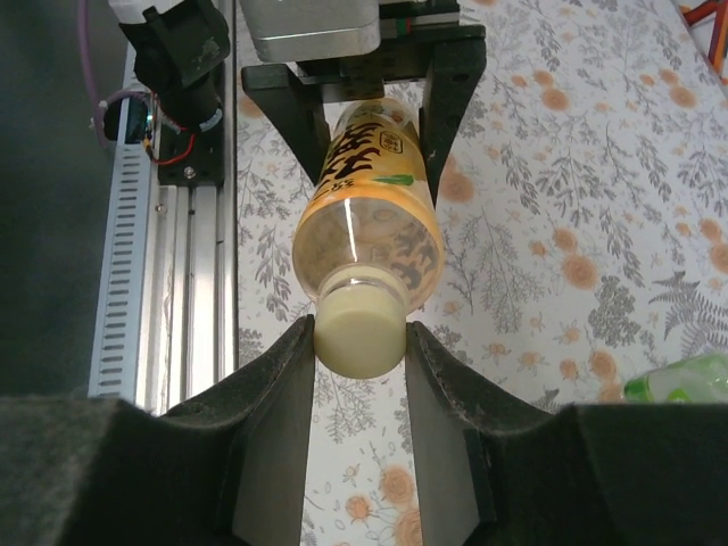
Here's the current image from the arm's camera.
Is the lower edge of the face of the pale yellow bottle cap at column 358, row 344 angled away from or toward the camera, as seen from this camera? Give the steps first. Normal (right, down, forward): x=0.03, y=0.44, z=-0.90
Result: Away.
